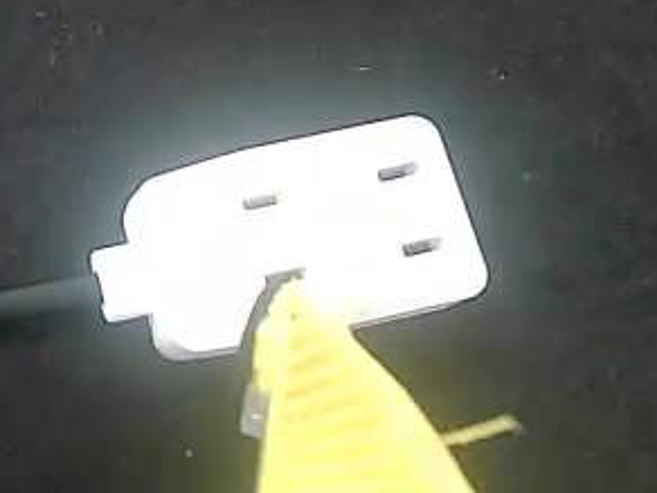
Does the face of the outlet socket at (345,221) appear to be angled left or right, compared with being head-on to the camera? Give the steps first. Normal (right, down, forward): x=0.32, y=-0.27, z=-0.91
Result: right
